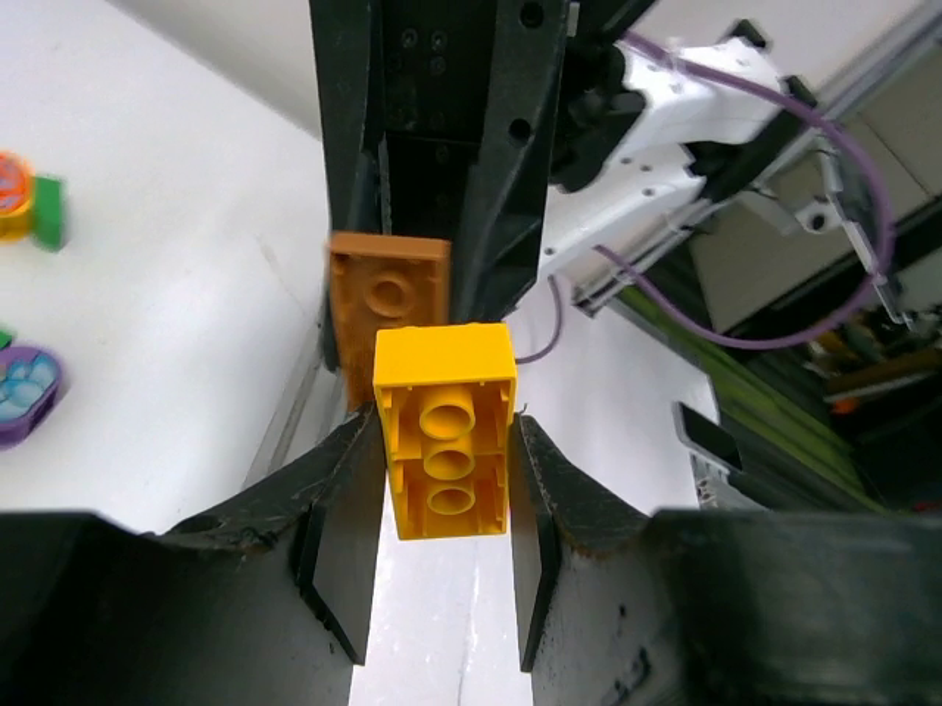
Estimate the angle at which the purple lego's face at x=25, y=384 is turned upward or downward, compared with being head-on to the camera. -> upward by 28°
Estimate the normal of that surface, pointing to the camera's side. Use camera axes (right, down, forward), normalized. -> (0.60, -0.51, -0.62)
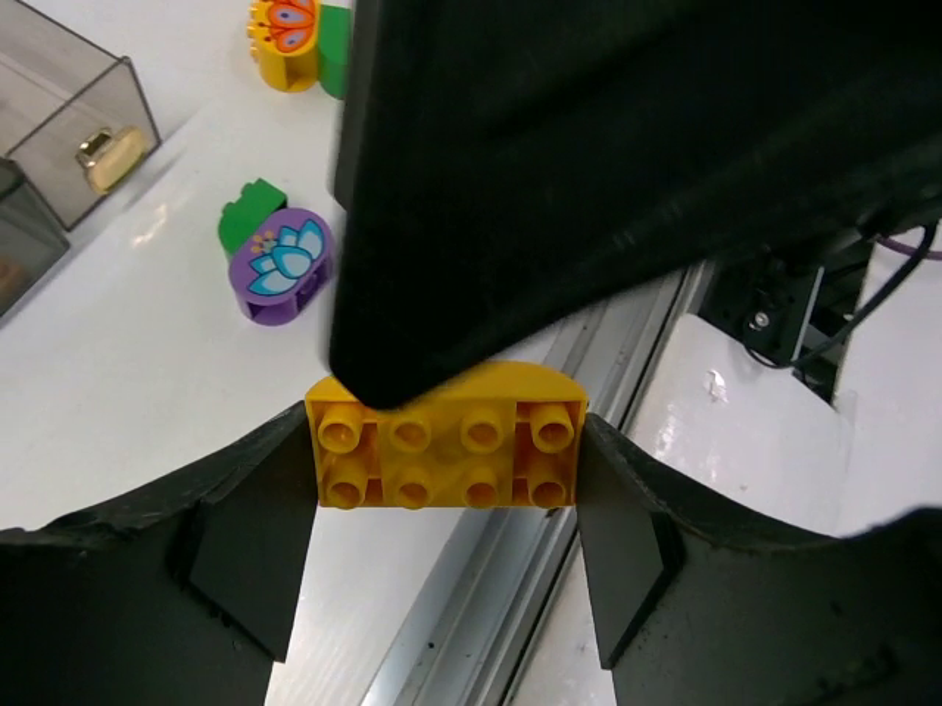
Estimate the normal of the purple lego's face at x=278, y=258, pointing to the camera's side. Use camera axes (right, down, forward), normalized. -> (0.23, -0.31, -0.92)
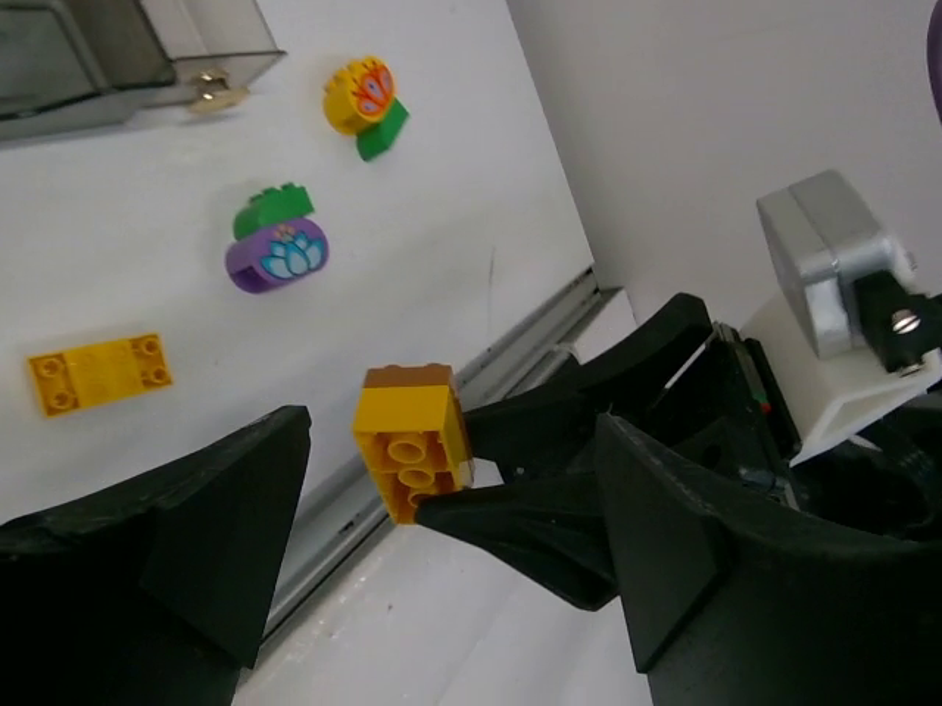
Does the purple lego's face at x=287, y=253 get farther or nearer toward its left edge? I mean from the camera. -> nearer
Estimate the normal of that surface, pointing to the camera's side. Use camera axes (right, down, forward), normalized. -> (0.77, -0.12, -0.63)
